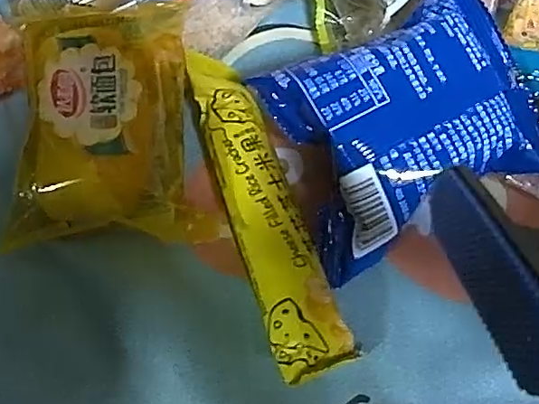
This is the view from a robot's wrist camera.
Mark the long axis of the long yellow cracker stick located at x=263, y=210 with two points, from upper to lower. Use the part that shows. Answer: x=204, y=42 and x=322, y=376
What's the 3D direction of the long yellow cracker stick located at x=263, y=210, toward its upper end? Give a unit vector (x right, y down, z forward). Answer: (-0.31, -0.85, 0.42)
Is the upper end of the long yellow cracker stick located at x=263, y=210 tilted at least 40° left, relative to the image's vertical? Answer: No
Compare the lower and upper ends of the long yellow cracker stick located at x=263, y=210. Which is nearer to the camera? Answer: Lower
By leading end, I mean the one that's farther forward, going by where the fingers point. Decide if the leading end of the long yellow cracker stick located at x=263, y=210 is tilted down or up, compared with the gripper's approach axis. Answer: Up
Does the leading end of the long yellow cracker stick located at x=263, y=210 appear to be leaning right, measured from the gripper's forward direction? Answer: No
